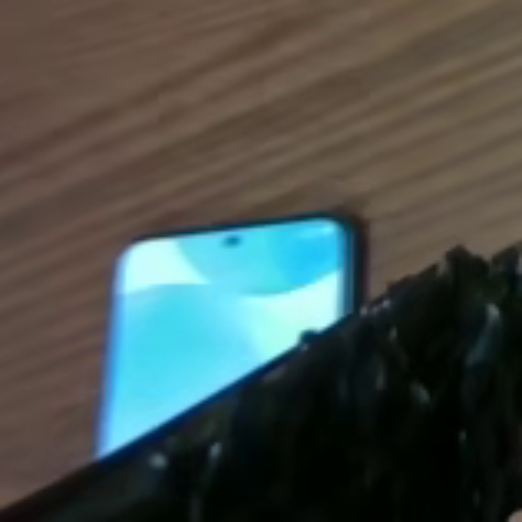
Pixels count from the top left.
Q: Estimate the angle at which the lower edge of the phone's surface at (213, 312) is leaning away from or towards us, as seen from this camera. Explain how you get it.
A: Normal (right, down, forward): x=-0.62, y=-0.03, z=-0.79
Result: 0 deg
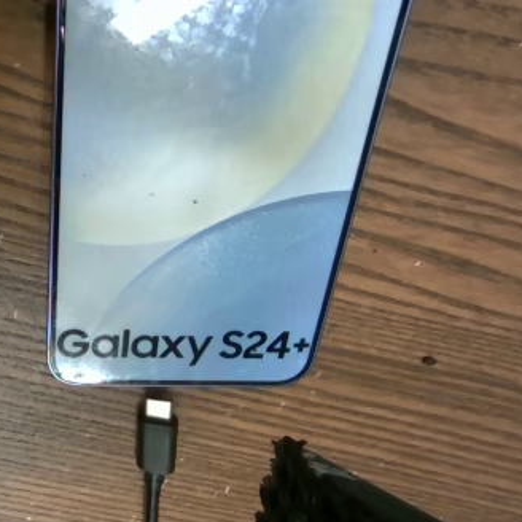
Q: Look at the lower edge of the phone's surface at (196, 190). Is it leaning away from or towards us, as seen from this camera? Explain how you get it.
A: Normal (right, down, forward): x=0.37, y=0.35, z=-0.86
Result: away
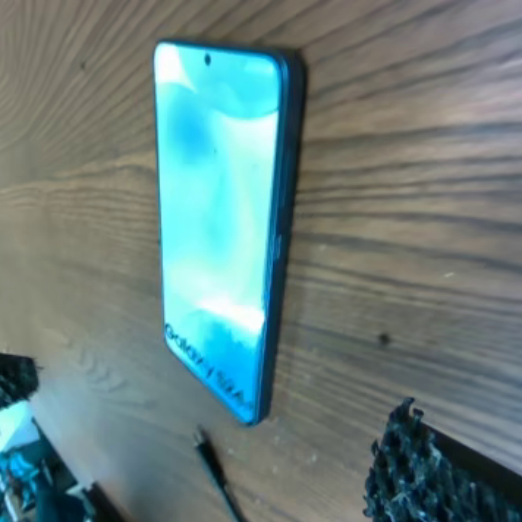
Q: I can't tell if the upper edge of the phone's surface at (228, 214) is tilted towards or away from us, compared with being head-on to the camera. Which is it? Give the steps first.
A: Normal (right, down, forward): x=-0.74, y=0.27, z=-0.62
Result: towards
